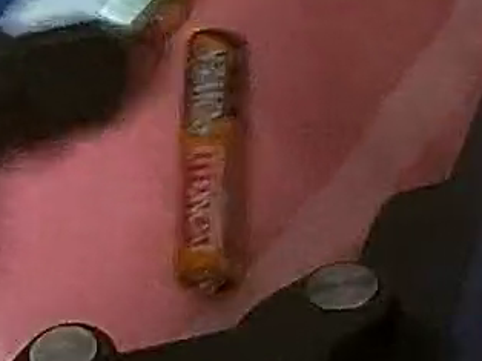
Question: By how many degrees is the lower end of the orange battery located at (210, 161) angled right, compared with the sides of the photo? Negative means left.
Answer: -3

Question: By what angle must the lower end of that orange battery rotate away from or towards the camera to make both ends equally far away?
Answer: turn it 25° away from the camera

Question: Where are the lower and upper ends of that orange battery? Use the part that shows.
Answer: (206, 292) and (219, 30)

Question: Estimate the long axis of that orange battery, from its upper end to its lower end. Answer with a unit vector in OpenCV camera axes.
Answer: x=-0.05, y=0.92, z=-0.40

